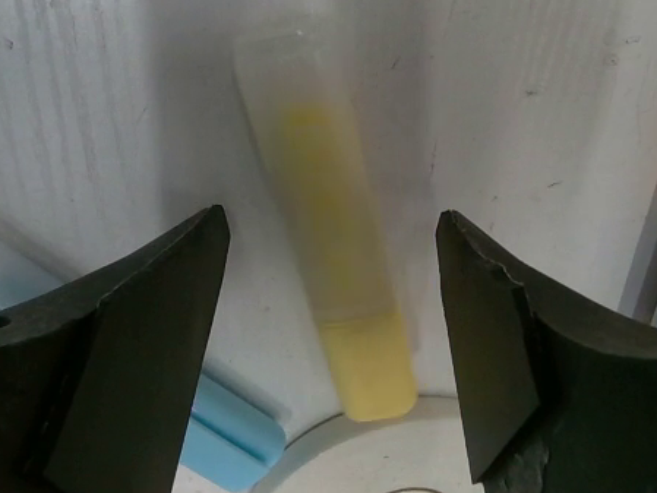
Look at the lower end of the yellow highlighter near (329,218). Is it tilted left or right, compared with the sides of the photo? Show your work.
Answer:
Ends: lower (391,418); upper (271,29)
Result: right
